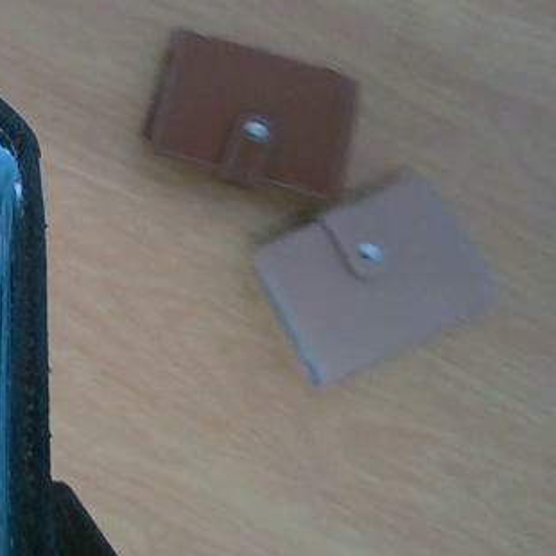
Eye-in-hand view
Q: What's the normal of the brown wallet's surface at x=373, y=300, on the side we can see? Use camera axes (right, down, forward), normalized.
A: [0.37, -0.19, -0.91]
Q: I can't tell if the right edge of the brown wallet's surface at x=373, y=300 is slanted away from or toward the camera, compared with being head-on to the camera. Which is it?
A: away
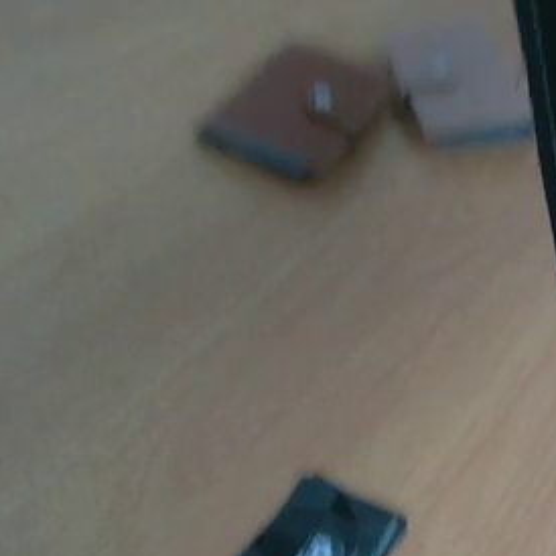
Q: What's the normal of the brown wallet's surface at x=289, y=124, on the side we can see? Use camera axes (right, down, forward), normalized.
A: [-0.07, -0.68, -0.73]
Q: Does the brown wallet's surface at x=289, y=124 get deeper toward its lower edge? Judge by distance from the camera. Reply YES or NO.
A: NO
